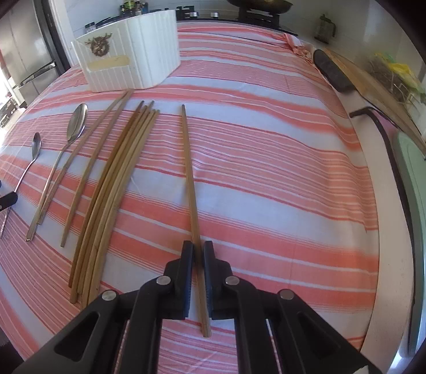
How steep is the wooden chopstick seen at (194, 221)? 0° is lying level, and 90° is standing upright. 0 deg.
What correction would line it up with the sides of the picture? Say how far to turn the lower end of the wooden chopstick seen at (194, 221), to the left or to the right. Turn it 6 deg left.
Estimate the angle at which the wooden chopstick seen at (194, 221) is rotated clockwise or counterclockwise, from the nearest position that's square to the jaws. 8 deg CCW.
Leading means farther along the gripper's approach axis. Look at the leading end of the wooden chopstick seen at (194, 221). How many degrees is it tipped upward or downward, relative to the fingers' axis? 49 deg up.
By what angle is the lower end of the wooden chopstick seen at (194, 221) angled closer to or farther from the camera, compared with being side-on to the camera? 30 deg closer.
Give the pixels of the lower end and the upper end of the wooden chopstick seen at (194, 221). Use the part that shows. (207, 337) and (182, 104)
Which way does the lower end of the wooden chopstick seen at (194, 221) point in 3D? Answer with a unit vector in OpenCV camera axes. [0.15, 0.87, -0.48]
